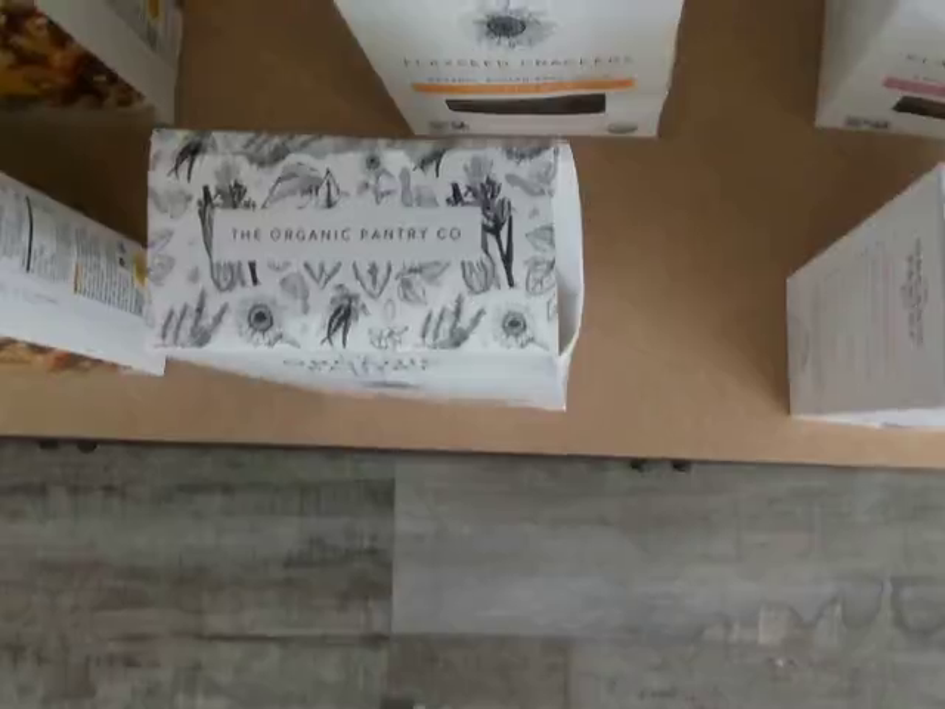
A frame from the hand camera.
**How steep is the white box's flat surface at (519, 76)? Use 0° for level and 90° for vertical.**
88°

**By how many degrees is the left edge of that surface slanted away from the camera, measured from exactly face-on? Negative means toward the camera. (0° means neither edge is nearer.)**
4

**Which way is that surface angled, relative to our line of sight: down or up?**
down

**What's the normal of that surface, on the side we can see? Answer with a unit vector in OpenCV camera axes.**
x=-0.04, y=0.99, z=-0.10

